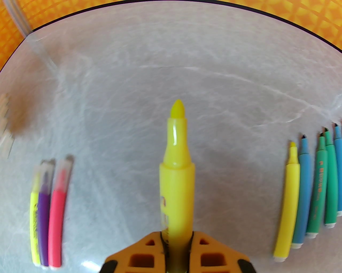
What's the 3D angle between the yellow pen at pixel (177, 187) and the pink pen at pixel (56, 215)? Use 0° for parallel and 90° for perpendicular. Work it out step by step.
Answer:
Ends: upper (175, 99); lower (177, 272)
Axis, lower to upper (right, down, forward): x=-0.02, y=-1.00, z=0.05
Other ends: upper (66, 159); lower (54, 269)
Other axis, lower to upper: x=0.10, y=-0.90, z=0.43
Result: 24°
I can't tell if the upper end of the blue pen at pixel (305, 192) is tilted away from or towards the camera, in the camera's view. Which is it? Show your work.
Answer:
Ends: upper (303, 135); lower (297, 248)
Axis, lower to upper (right, down, forward): x=0.21, y=-0.89, z=0.40
Result: away
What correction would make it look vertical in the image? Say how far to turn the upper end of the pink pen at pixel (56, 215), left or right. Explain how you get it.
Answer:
Ends: upper (66, 159); lower (54, 269)
Result: turn it left by 6°
